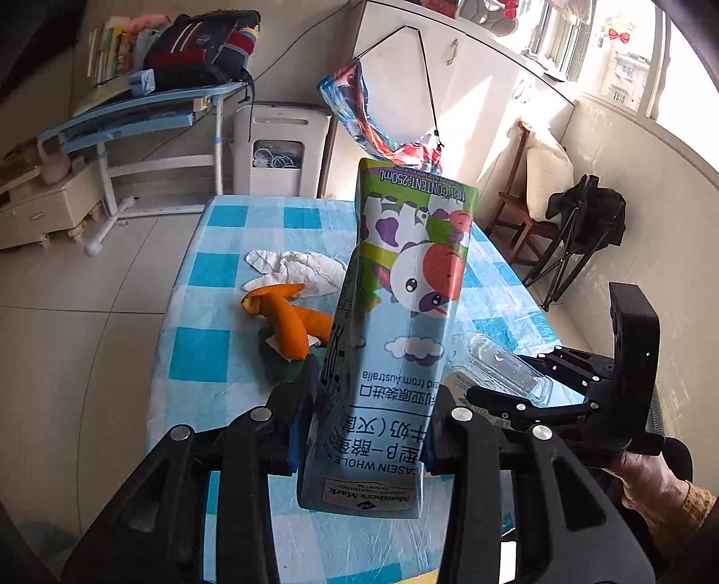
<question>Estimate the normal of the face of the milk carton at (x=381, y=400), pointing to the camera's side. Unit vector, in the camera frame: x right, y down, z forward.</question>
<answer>x=0.02, y=-0.07, z=-1.00</answer>
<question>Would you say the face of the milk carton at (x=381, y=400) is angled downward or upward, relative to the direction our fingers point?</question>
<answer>Up</answer>
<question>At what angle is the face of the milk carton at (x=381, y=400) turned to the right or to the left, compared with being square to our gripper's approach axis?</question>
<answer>0 degrees</answer>
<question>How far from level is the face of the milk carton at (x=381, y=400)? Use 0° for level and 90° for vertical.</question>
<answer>41 degrees</answer>
